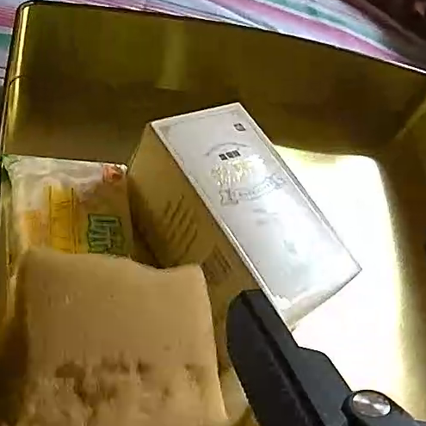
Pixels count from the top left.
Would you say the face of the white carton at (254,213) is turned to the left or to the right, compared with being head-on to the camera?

To the right.

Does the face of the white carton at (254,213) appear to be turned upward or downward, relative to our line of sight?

Upward.

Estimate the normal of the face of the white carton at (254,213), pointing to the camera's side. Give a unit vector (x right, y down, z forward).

x=0.38, y=-0.56, z=-0.74

